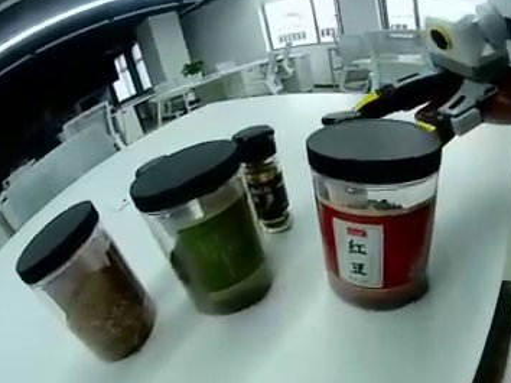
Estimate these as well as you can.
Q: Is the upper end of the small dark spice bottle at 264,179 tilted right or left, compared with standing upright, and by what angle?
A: Right by 1°
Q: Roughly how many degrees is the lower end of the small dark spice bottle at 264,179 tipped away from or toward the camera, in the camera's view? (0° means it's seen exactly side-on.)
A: Away from the camera by 24°
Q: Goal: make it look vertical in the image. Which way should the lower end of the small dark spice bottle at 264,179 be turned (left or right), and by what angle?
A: Turn it left by 13°
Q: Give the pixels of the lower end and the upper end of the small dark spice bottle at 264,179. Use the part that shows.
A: 277,232 and 252,126
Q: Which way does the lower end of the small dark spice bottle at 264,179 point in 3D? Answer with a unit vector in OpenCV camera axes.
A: [0.23, 0.88, 0.42]
